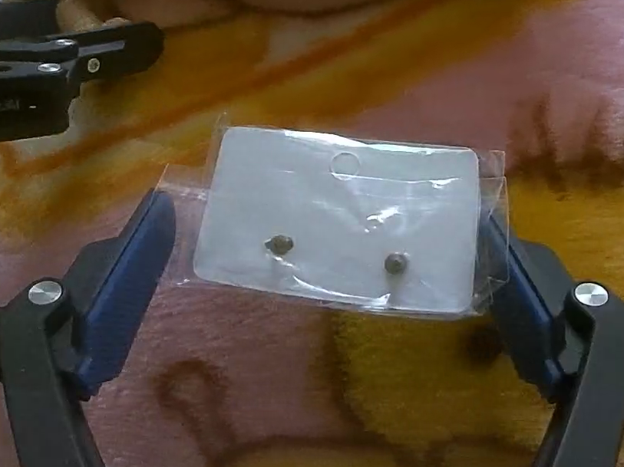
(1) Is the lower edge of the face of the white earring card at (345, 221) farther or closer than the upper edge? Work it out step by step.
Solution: Normal (right, down, forward): [-0.06, -0.23, -0.97]
Result: closer
